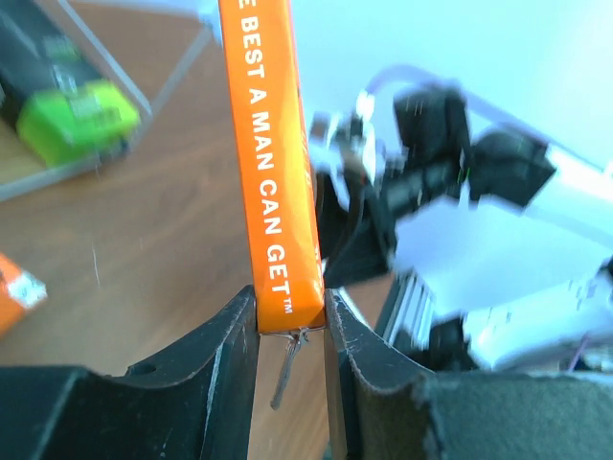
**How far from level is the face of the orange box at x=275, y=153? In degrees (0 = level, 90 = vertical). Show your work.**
Normal (right, down, forward): x=-0.02, y=-0.02, z=-1.00
Up: x=0.68, y=-0.48, z=-0.55
Result: 57 degrees

